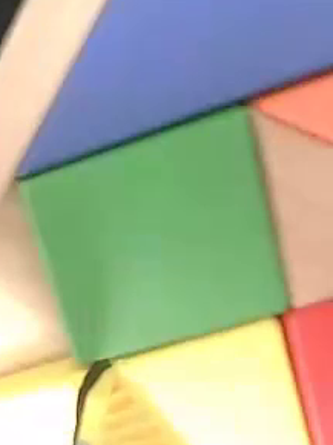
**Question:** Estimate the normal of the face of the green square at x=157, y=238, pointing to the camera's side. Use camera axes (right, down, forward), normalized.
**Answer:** x=0.28, y=0.23, z=-0.93

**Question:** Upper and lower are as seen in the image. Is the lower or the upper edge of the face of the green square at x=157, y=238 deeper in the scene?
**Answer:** The lower edge

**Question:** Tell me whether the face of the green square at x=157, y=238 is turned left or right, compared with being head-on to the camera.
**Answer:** Right

